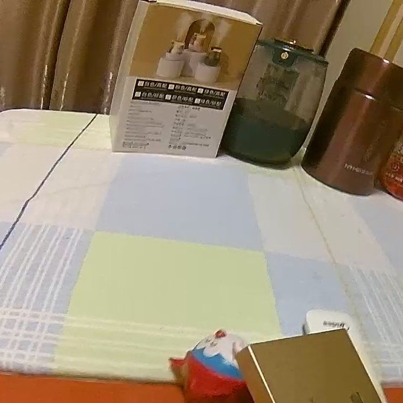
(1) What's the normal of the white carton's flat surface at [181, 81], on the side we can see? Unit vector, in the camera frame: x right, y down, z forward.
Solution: [0.24, 0.50, -0.83]
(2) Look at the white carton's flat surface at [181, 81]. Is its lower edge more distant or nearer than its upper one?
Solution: More distant.
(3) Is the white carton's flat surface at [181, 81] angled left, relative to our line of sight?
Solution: No.
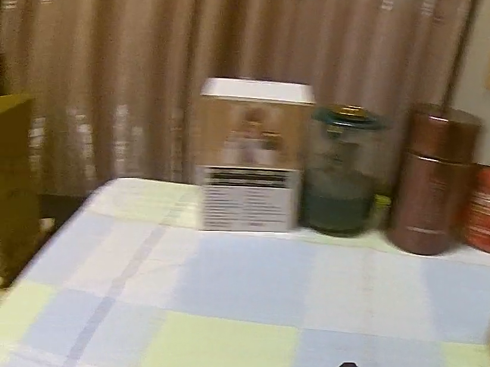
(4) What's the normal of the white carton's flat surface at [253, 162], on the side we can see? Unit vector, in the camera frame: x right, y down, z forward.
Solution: [-0.01, 0.37, -0.93]
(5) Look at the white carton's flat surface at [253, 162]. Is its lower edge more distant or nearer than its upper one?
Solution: More distant.
